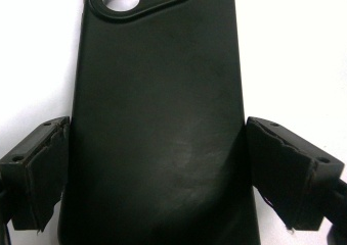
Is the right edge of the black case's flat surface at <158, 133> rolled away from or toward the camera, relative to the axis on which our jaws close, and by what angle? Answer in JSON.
{"direction": "none", "degrees": 0}
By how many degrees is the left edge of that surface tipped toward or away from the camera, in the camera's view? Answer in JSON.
{"direction": "toward", "degrees": 6}
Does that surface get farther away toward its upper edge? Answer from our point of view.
Yes.
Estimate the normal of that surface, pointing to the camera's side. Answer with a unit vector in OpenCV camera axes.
x=0.17, y=-0.25, z=-0.95
